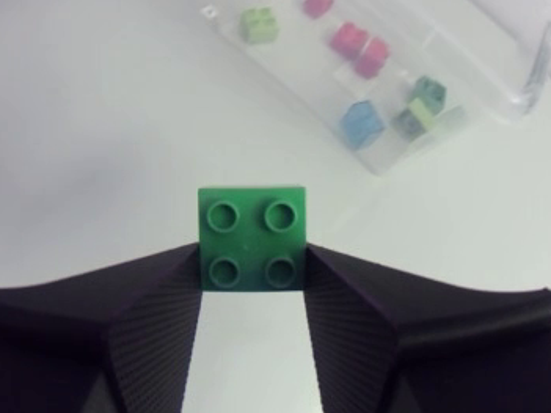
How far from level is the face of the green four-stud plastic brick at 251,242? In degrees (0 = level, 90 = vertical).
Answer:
24 degrees.
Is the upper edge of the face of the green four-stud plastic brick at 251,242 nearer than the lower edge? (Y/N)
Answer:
Y
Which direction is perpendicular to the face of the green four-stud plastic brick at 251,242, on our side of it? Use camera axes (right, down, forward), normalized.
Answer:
[0.04, 0.10, -0.99]
